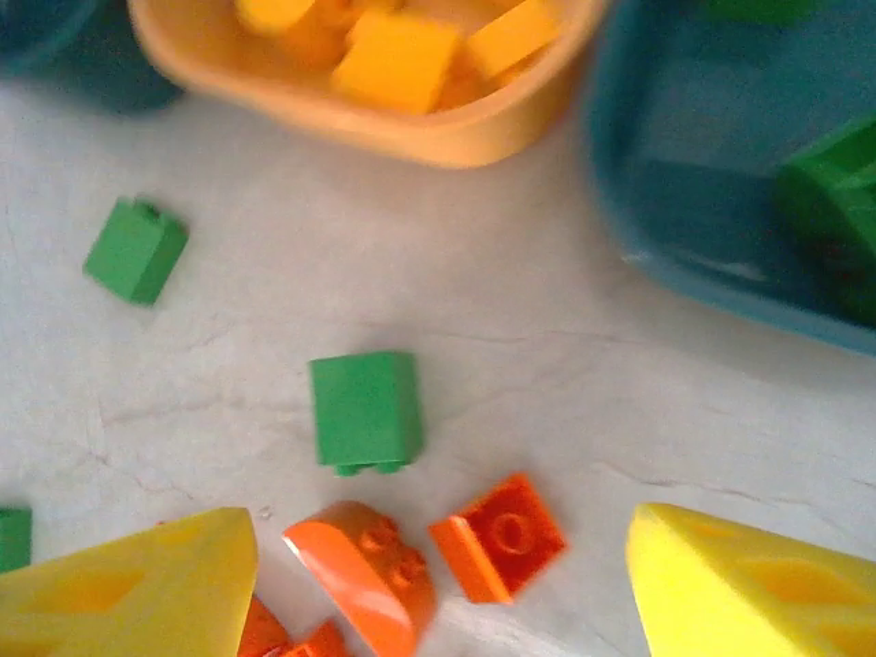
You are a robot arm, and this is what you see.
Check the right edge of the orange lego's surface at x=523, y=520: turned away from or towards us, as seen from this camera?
Away from us
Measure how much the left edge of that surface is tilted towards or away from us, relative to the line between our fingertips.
Towards us by 22°
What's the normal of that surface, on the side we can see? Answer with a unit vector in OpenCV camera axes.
(0.36, -0.42, -0.83)
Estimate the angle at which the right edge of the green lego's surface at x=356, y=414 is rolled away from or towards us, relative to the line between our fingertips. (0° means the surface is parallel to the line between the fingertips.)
Towards us by 14°
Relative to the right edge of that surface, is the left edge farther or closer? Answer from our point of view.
Farther
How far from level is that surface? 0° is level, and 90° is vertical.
1°
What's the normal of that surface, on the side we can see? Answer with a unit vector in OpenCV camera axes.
(-0.25, -0.08, -0.97)
